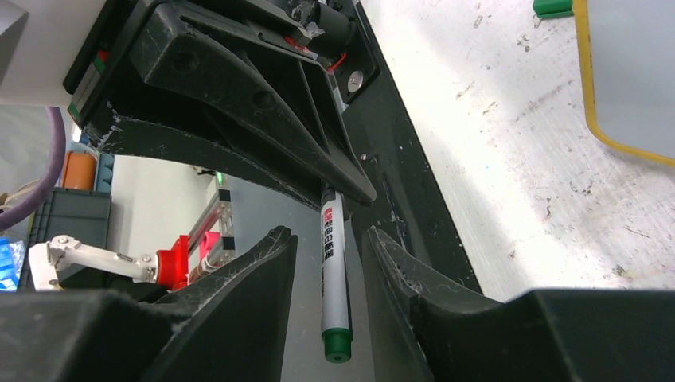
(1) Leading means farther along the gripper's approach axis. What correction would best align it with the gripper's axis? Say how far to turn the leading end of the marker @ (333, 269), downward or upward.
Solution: Turn it up by 17°
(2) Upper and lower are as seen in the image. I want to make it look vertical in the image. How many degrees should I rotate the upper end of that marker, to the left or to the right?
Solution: Turn it right by 2°
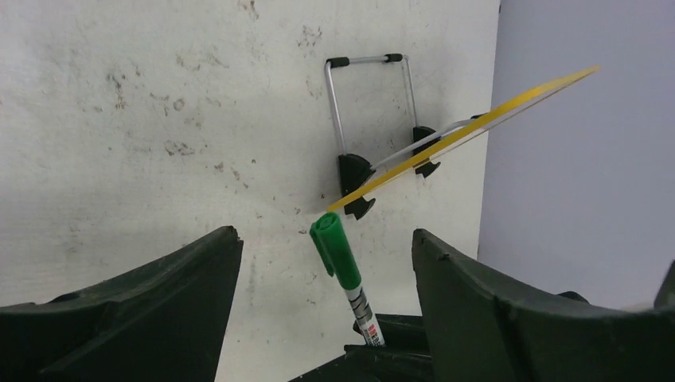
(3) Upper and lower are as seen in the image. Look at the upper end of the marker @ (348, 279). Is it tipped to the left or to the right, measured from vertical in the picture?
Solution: Left
